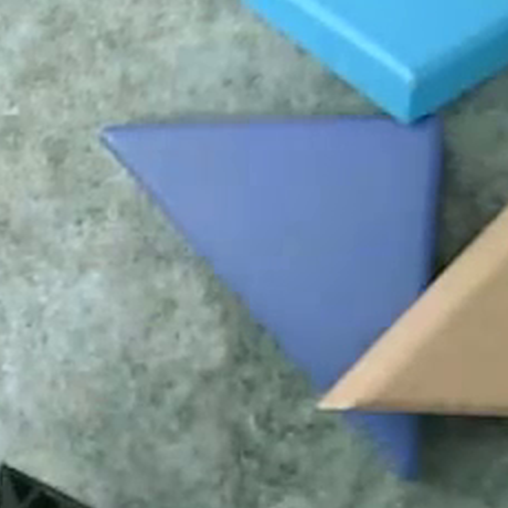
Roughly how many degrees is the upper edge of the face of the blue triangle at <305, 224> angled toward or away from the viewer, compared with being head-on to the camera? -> 12 degrees away
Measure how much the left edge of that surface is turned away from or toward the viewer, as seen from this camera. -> 2 degrees away
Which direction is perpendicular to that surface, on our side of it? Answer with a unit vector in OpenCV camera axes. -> (-0.08, -0.18, -0.98)
